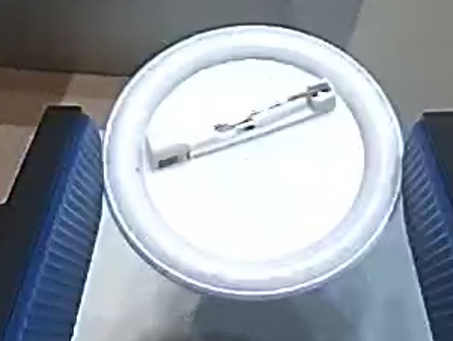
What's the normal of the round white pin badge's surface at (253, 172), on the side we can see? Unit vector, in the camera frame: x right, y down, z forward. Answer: [-0.24, -0.33, -0.91]
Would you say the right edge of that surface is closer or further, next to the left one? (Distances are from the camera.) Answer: Closer
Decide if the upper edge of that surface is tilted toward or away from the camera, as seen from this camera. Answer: Away from the camera
